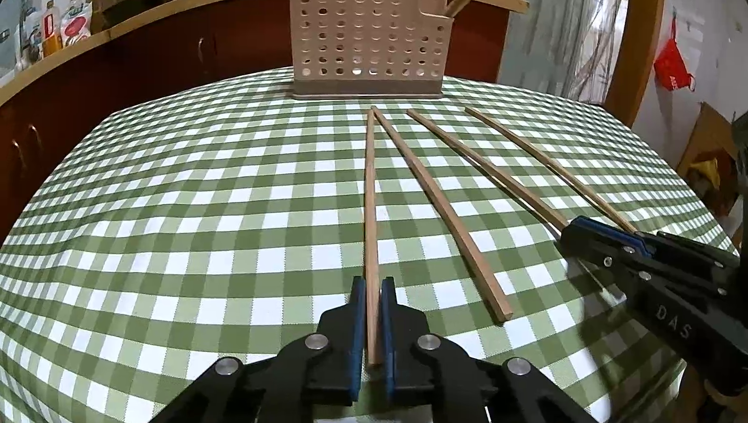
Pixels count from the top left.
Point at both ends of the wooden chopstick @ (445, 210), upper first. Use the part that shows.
(374, 106) and (509, 319)

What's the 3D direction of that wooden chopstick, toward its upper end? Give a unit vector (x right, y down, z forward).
(-0.25, -0.65, 0.71)

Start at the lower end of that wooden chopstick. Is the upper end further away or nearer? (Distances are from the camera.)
Further away.

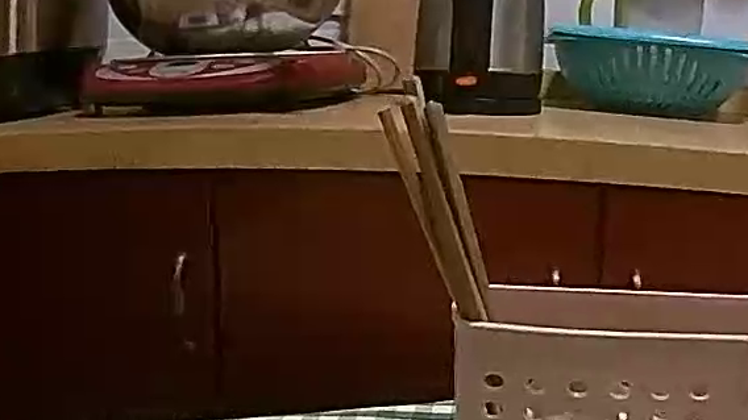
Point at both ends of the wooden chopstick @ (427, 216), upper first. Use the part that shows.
(383, 108) and (472, 323)

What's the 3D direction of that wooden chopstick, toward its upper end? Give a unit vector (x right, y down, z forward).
(-0.39, -0.89, -0.23)

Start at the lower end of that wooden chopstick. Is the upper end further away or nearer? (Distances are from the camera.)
Nearer.

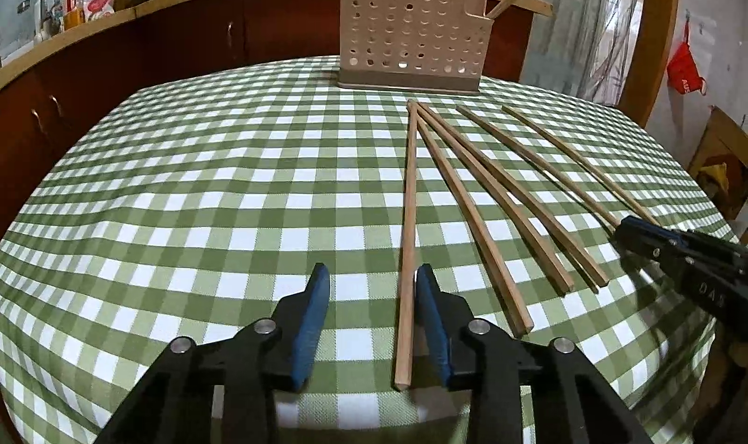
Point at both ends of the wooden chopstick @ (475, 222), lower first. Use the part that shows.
(526, 333) and (414, 115)

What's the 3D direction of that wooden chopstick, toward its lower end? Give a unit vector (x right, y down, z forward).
(0.13, 0.70, -0.70)

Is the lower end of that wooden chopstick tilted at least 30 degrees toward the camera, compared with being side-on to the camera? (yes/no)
Yes.

